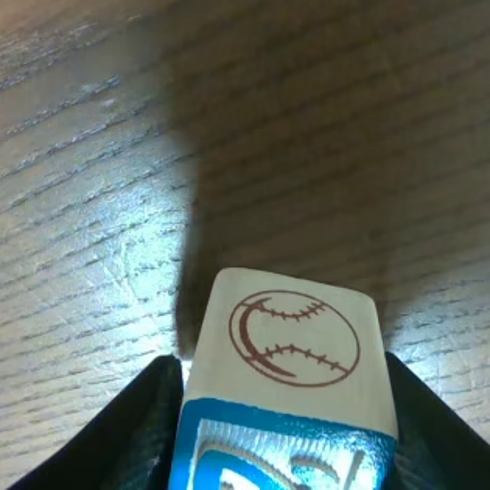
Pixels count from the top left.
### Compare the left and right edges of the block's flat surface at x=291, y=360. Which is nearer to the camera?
Left.

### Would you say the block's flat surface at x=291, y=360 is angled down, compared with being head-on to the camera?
No.

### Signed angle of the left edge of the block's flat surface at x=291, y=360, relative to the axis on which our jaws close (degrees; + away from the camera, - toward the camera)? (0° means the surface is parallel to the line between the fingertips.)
-8

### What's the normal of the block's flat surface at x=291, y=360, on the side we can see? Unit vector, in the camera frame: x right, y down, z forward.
x=0.12, y=-0.80, z=-0.59

